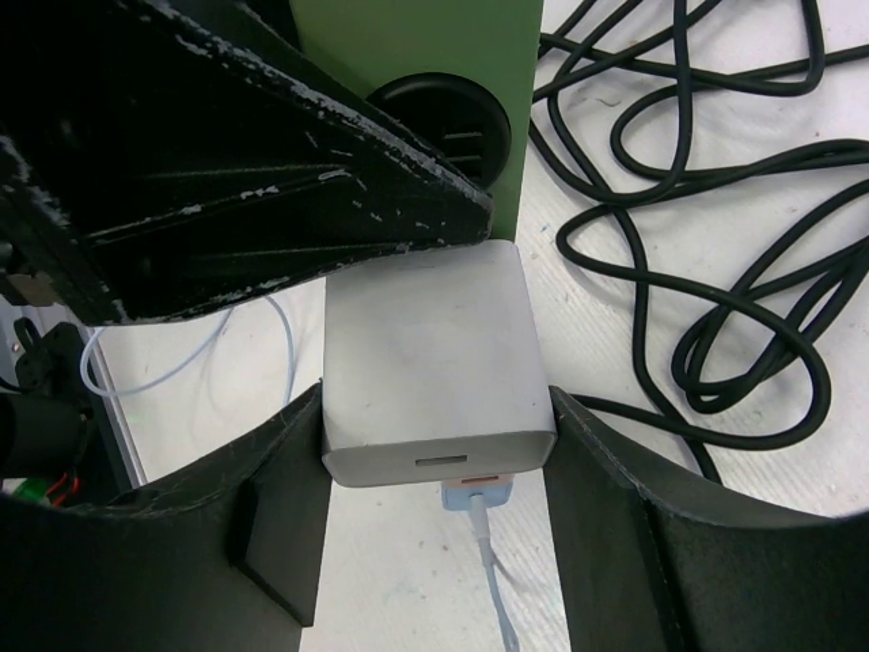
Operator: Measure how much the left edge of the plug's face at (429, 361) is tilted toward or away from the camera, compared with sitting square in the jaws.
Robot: away from the camera by 2°
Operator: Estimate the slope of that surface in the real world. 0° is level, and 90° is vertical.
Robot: 24°
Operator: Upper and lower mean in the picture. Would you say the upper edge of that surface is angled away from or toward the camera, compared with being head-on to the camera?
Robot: away from the camera
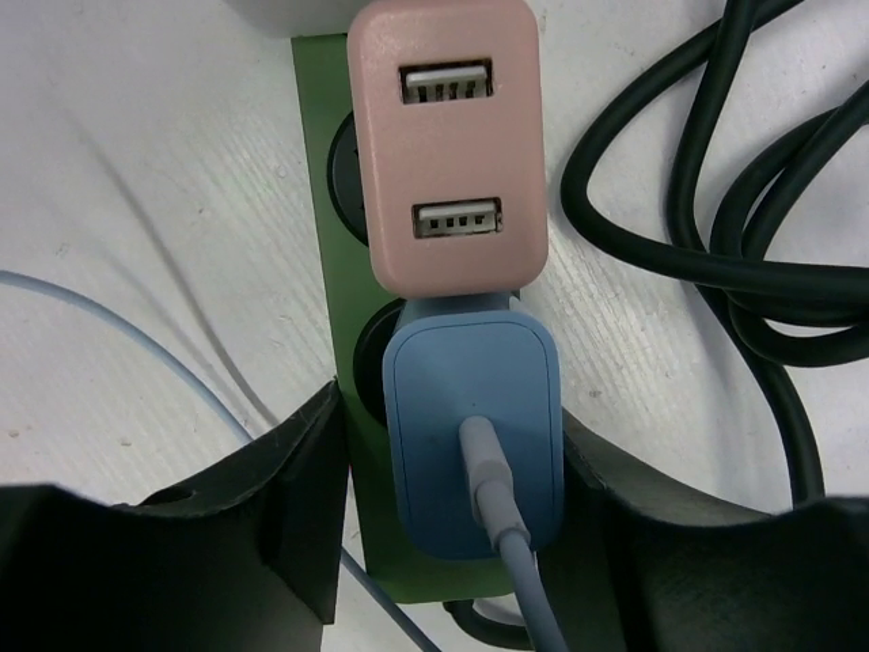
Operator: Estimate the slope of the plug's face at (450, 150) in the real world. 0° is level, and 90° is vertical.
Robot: 2°
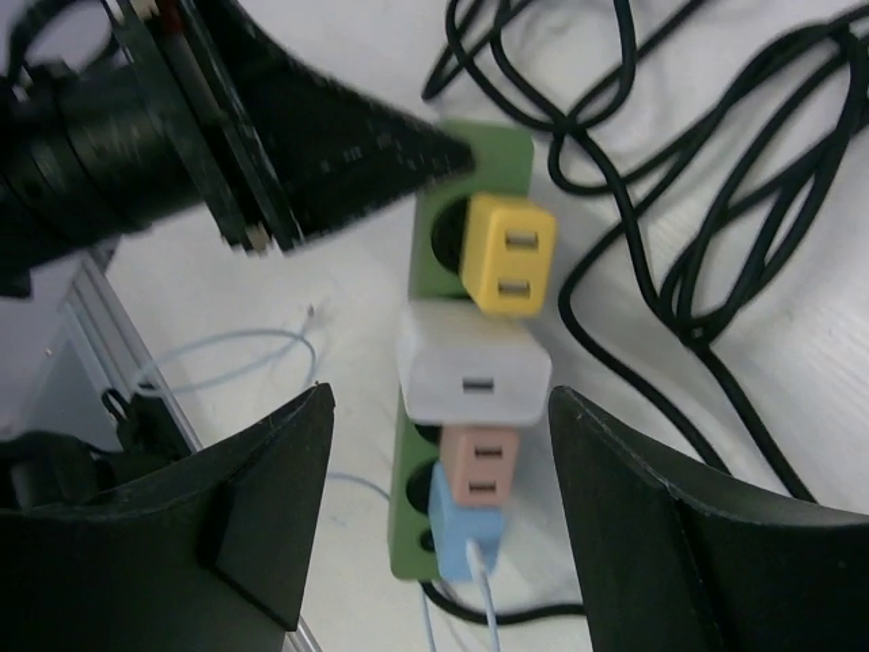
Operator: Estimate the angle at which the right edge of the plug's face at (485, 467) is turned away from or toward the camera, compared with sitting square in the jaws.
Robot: away from the camera by 6°
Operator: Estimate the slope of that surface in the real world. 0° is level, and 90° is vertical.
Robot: 45°
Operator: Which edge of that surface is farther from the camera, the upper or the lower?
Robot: the lower edge
